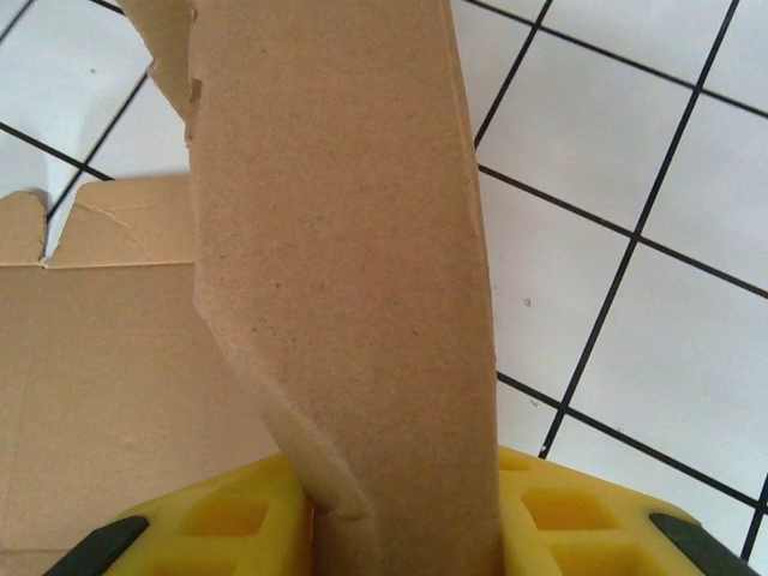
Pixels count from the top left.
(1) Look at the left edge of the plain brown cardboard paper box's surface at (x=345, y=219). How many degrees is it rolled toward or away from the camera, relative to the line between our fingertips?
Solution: Away from the camera by 2°
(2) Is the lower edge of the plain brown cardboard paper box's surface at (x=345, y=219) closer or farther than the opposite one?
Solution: Closer
